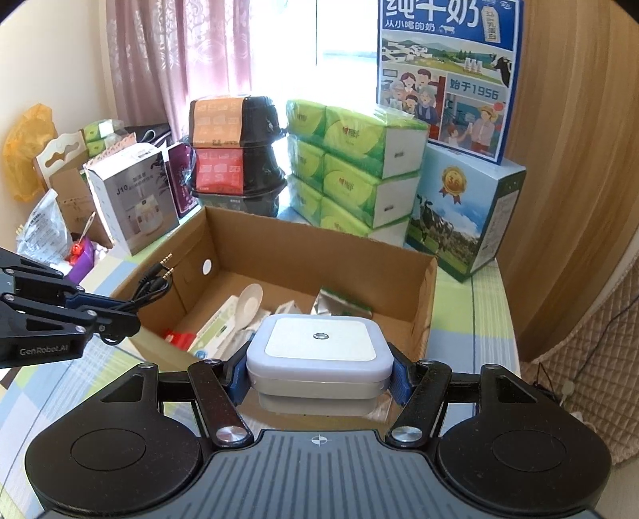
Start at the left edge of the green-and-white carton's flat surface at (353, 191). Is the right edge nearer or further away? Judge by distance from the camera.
nearer
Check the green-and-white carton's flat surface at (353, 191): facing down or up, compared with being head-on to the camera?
down
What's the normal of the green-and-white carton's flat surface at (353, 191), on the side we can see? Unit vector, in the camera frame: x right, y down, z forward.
x=-0.83, y=0.33, z=-0.44
